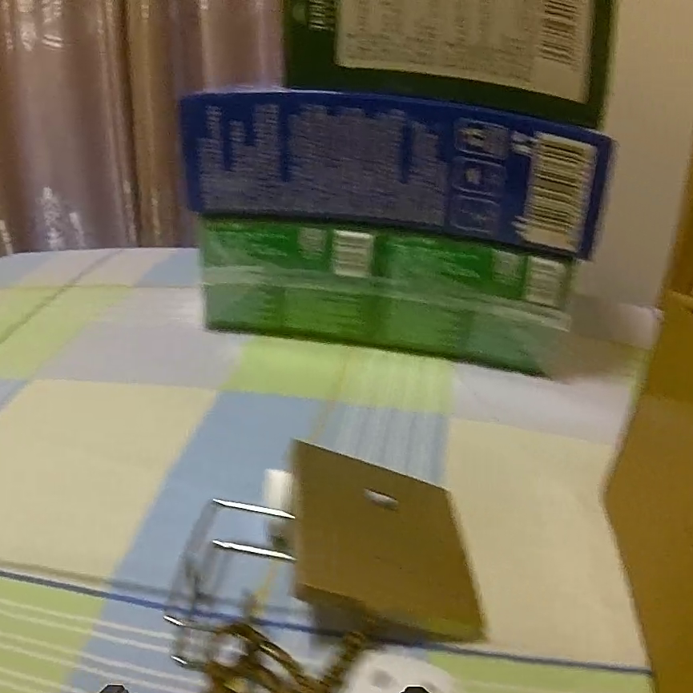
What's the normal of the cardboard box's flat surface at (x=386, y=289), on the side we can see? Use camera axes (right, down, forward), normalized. [-0.15, 0.43, -0.89]
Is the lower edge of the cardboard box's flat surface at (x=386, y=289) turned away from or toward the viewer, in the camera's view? away
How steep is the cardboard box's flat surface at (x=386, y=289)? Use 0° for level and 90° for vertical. 89 degrees
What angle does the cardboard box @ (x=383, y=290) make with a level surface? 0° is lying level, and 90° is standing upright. 0 degrees
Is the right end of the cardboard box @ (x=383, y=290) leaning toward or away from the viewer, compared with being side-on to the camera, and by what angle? 4 degrees toward
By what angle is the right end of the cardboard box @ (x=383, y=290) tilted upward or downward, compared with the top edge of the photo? 8 degrees down
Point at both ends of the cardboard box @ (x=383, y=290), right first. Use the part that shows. (x=567, y=325) and (x=197, y=274)
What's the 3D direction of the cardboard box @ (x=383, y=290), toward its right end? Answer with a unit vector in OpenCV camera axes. [0.99, 0.13, -0.11]
